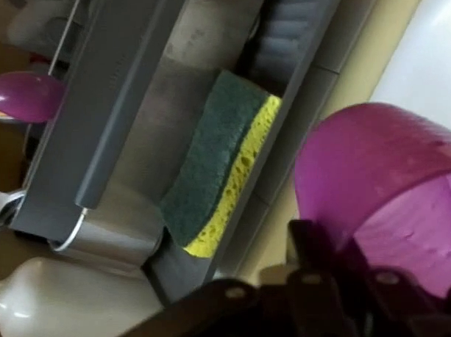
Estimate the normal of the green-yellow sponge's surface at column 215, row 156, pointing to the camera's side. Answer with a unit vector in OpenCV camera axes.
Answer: (-0.80, -0.32, -0.51)
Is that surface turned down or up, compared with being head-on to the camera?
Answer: up
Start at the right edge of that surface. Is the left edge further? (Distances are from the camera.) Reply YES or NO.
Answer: YES
